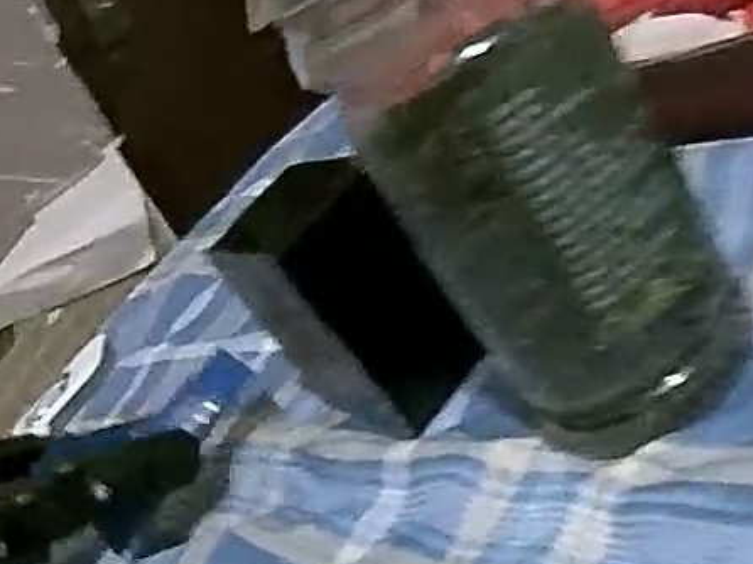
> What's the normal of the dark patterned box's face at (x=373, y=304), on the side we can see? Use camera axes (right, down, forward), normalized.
(0.41, 0.05, -0.91)
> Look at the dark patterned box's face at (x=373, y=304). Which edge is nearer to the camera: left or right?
The left edge.
